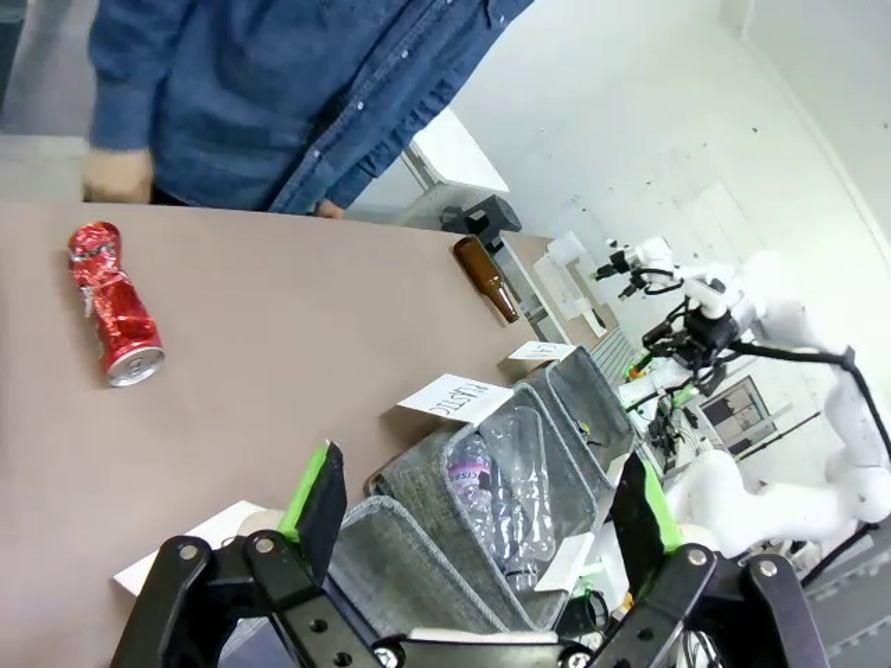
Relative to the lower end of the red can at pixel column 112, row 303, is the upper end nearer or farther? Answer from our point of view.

Farther.

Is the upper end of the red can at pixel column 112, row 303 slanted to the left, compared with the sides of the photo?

Yes.

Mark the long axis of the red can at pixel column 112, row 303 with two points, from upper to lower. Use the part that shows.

column 87, row 225 and column 141, row 380

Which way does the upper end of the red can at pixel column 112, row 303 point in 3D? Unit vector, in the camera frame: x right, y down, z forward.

x=-0.52, y=-0.84, z=0.13

